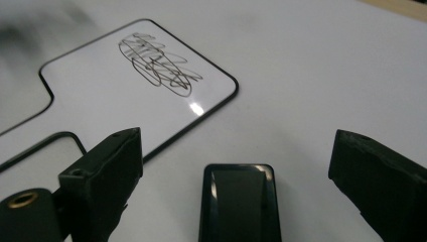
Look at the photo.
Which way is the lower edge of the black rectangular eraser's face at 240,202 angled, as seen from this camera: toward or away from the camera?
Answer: Toward the camera.
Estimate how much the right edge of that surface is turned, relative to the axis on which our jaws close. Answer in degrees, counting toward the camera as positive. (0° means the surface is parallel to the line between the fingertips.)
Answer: 5
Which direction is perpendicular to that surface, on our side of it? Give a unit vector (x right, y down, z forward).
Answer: (-0.08, -0.59, -0.80)
